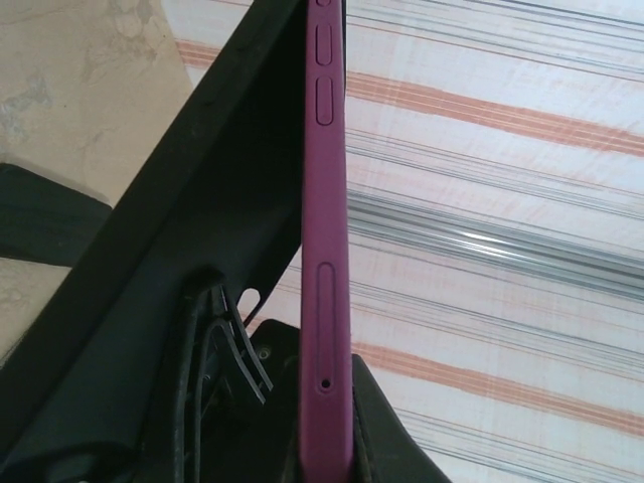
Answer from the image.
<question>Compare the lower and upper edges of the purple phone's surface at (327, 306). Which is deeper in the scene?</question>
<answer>Upper.</answer>
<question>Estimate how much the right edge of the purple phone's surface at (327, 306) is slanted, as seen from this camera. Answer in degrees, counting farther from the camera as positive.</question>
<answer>3</answer>
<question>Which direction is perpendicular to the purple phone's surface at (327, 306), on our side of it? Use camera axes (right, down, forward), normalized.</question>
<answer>(0.04, -0.35, -0.94)</answer>
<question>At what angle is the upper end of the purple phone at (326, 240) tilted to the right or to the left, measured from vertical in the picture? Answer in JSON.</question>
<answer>{"direction": "none", "degrees": 0}</answer>
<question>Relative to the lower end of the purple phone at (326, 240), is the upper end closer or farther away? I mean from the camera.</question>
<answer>Farther away.</answer>
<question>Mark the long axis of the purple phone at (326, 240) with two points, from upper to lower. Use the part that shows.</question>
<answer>(327, 0) and (324, 482)</answer>
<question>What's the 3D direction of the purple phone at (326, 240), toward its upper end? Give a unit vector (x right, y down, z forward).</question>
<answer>(0.01, -0.94, 0.35)</answer>
